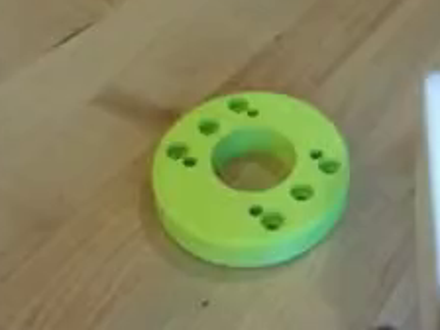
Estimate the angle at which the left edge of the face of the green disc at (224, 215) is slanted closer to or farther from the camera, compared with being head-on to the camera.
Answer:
3° farther
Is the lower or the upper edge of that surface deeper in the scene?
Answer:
upper
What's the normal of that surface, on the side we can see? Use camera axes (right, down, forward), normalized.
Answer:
[-0.04, -0.63, -0.78]
